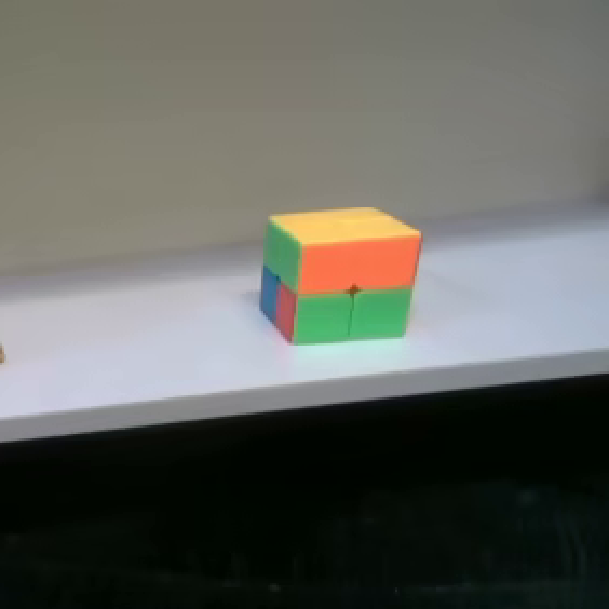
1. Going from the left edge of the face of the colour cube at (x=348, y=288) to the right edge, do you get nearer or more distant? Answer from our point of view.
More distant.
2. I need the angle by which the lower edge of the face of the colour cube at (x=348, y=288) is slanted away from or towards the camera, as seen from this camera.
24° away from the camera.
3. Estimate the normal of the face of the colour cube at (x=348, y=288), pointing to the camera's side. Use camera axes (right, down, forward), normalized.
(0.33, 0.39, -0.86)
